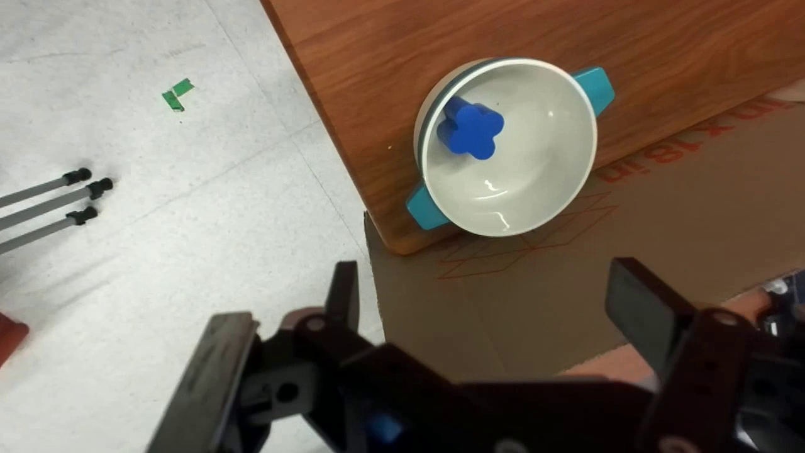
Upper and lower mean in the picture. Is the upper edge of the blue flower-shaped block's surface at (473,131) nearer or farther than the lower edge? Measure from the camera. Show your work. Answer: Normal (right, down, forward): x=0.17, y=0.43, z=-0.89
Result: nearer
